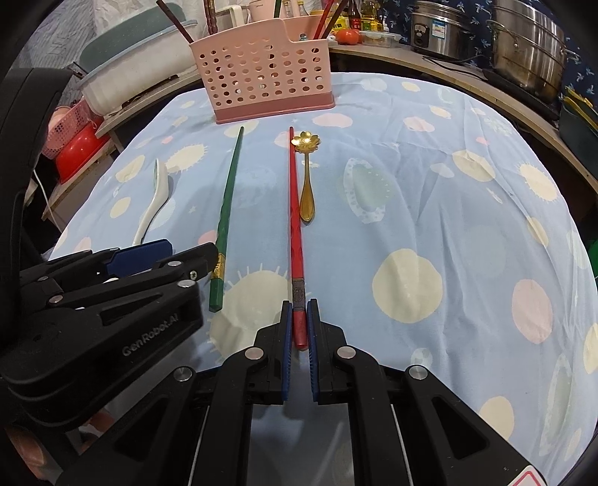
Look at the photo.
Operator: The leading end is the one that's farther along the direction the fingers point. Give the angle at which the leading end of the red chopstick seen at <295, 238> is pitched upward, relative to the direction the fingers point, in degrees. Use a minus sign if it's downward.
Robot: 40
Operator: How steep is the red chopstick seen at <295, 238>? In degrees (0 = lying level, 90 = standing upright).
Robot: 2 degrees
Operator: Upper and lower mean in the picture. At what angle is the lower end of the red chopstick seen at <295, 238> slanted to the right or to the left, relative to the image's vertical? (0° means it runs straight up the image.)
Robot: to the right by 3 degrees
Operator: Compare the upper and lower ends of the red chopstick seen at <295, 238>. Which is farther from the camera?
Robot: the upper end
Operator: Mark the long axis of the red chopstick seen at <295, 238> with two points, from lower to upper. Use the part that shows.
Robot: <301, 350> and <291, 126>
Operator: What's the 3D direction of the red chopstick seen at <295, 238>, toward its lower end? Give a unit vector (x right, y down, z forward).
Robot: x=0.04, y=0.80, z=-0.60
